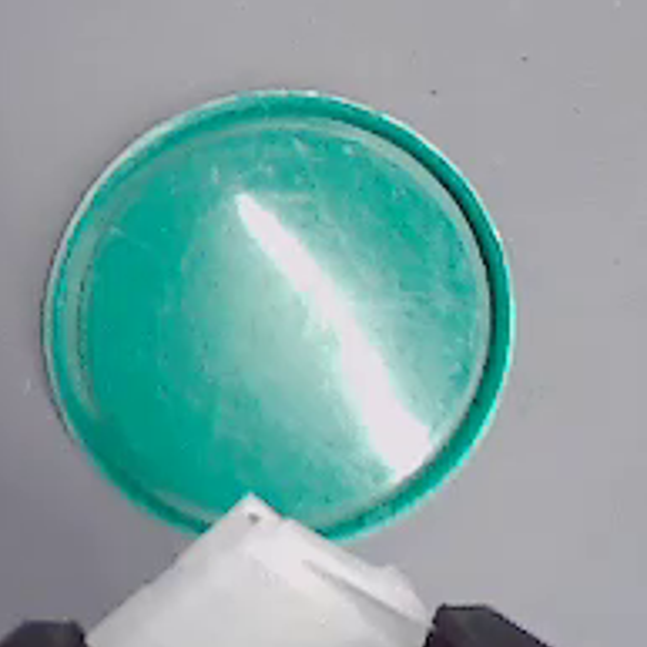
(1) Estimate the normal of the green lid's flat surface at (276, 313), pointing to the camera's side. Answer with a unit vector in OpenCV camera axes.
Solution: x=0.14, y=0.00, z=-0.99
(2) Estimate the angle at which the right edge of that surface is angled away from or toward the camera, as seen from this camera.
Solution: 6° away from the camera
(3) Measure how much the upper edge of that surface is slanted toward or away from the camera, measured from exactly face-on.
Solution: 1° away from the camera
